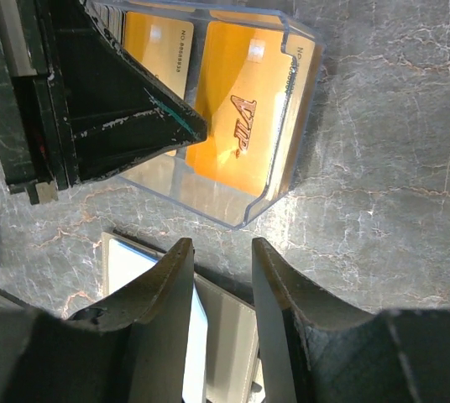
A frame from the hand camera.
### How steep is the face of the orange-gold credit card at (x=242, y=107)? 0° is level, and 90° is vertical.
3 degrees

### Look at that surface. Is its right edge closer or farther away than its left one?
closer

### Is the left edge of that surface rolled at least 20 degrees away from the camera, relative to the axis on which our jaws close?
yep

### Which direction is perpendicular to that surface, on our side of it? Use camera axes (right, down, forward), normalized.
x=-0.51, y=0.20, z=-0.83

